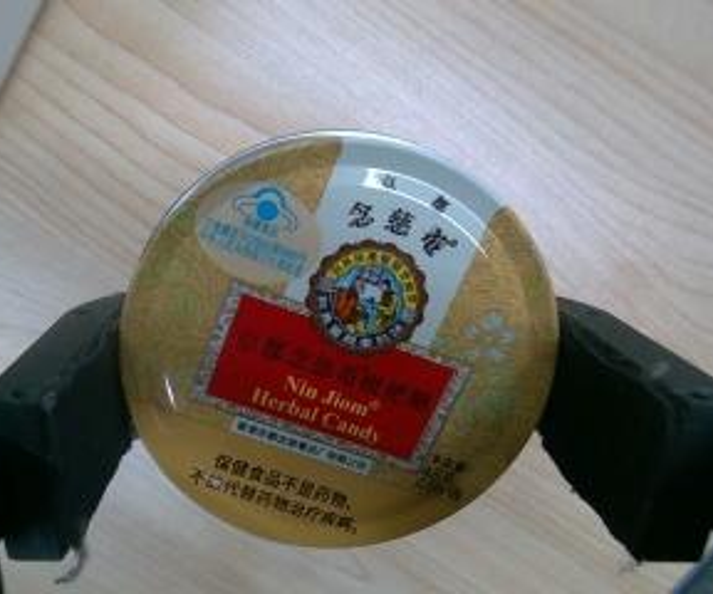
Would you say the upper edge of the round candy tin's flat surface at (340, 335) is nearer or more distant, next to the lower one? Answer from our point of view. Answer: Nearer.
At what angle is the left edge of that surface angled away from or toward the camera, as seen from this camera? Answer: Toward the camera by 7°.
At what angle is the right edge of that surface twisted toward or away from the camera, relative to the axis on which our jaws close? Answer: Away from the camera by 1°.
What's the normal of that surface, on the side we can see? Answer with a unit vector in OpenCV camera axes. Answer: [0.15, 0.25, -0.96]
